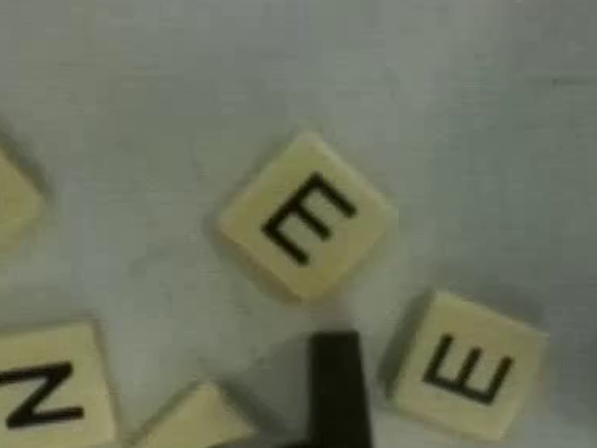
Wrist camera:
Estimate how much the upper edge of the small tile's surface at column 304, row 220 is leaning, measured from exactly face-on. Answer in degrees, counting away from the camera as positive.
-15
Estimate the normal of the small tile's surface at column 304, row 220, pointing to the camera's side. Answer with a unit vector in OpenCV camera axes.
[-0.01, 0.26, -0.96]
